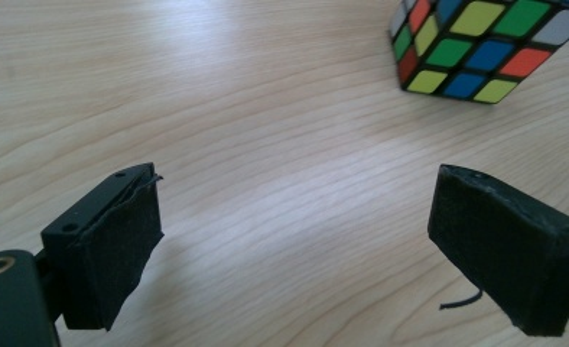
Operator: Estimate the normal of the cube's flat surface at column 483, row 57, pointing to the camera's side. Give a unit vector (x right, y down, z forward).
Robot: (-0.08, 0.83, -0.55)
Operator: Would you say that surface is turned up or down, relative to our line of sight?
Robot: down
